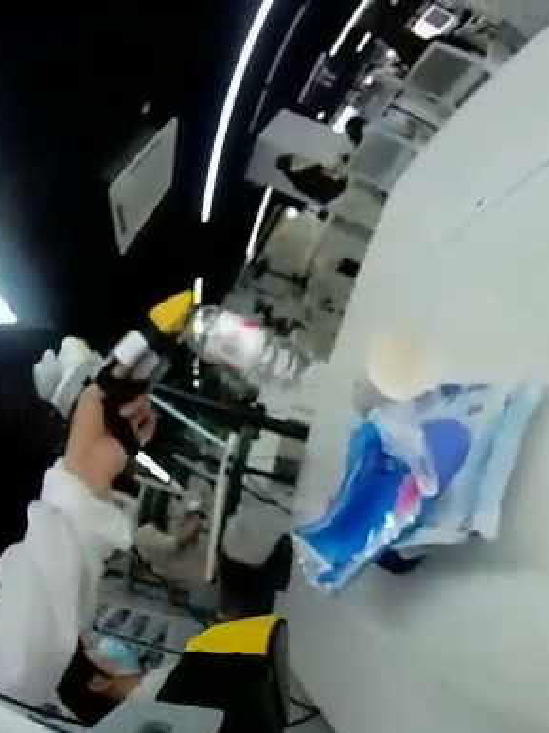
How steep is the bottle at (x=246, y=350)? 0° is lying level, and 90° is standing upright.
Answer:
84°
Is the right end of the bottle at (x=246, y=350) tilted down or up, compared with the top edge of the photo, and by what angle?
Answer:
26° down
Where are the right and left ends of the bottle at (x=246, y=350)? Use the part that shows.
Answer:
(x=303, y=378) and (x=190, y=323)
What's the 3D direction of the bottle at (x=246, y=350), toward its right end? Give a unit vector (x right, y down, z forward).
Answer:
x=0.89, y=0.44, z=0.08
